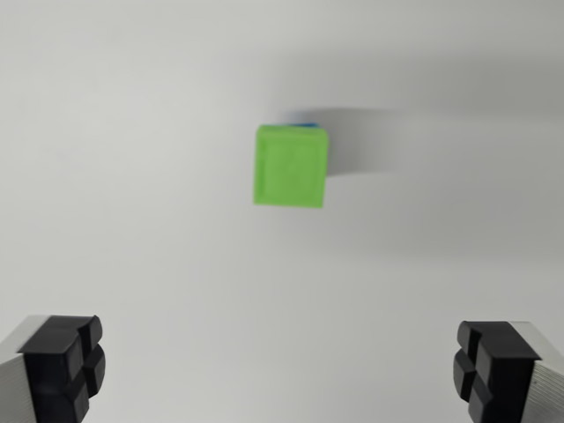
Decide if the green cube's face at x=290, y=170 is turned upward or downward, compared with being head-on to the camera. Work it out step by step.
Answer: Normal (right, down, forward): x=0.00, y=0.27, z=-0.96
Result: Downward.
